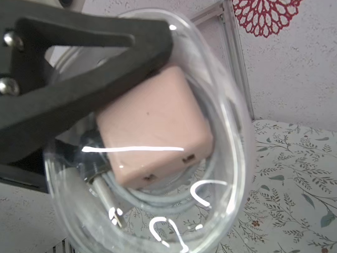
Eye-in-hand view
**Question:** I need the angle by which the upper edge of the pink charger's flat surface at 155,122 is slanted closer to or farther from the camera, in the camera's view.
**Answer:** 20 degrees farther.

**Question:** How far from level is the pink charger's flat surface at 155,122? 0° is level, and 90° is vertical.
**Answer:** 48 degrees.

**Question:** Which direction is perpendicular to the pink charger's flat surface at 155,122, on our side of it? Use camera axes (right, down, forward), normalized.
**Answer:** x=-0.11, y=-0.32, z=-0.94

